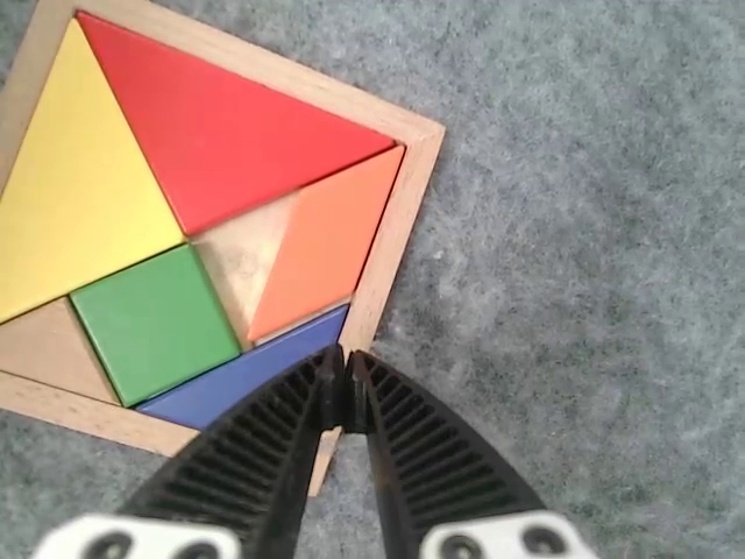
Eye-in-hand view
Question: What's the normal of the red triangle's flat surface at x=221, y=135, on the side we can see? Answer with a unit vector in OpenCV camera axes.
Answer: (0.15, -0.01, -0.99)

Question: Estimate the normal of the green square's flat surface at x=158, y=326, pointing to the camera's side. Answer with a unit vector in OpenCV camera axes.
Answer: (0.13, 0.01, -0.99)

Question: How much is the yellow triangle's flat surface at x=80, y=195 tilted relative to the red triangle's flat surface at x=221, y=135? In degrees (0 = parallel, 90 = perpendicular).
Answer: 1°

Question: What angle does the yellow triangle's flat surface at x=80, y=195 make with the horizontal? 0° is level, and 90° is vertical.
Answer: 3°

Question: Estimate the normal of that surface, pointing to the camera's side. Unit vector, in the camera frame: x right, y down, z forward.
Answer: (0.13, -0.01, -0.99)

